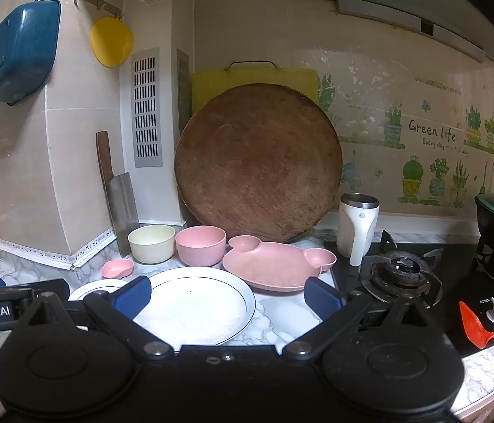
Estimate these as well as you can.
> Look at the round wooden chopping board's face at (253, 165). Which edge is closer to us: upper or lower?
Upper.
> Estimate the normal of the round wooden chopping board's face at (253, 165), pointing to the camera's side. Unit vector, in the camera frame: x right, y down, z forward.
[-0.02, 0.37, -0.93]
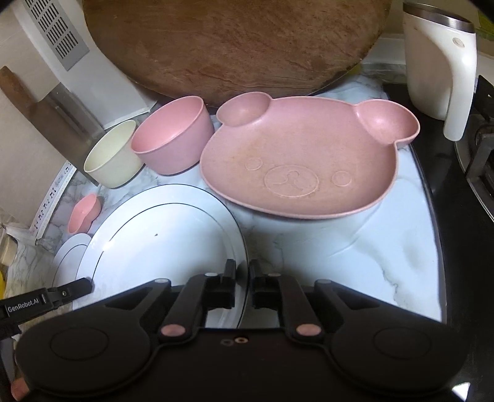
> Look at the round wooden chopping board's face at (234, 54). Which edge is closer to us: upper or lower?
Upper.
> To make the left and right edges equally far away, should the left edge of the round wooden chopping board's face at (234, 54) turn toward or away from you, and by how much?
Turn it toward me by 6°.
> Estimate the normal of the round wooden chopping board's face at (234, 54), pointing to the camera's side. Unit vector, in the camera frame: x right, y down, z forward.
[-0.06, 0.84, -0.54]
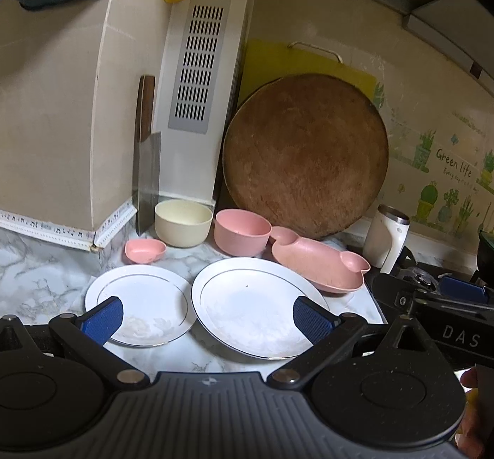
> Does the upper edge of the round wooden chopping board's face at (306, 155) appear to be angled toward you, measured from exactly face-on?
Yes.
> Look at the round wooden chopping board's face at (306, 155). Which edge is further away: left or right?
Right.
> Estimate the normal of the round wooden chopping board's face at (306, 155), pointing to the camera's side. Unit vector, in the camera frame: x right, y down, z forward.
[0.09, 0.51, -0.86]
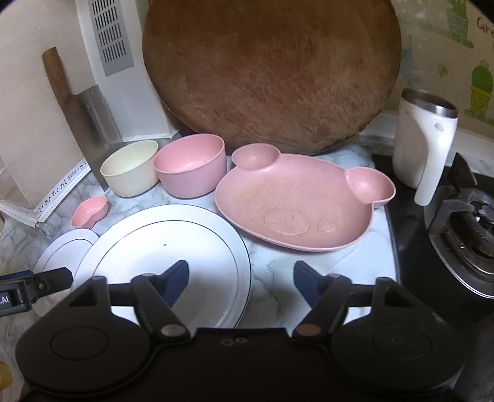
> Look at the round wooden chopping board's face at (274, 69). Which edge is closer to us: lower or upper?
Upper.
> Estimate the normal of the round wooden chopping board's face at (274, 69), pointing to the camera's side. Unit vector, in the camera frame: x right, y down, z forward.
[-0.14, 0.70, -0.70]
